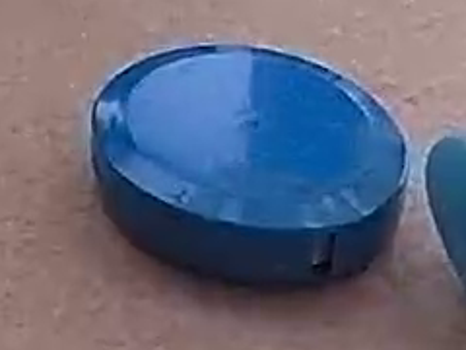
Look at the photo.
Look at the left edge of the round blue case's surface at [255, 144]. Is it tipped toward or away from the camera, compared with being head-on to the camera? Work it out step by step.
Normal (right, down, forward): [0.08, -0.75, -0.65]
Result: toward the camera
